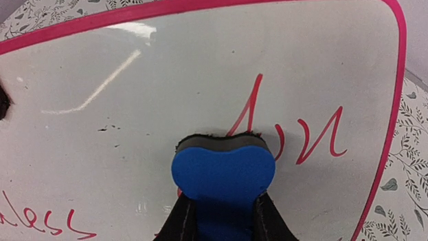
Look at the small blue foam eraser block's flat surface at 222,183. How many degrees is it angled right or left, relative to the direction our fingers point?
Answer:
Right by 1 deg.
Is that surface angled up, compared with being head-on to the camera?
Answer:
No.
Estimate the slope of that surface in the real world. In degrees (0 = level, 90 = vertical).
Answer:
33 deg.
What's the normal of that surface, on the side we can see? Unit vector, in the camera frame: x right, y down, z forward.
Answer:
[-0.02, 0.22, -0.98]
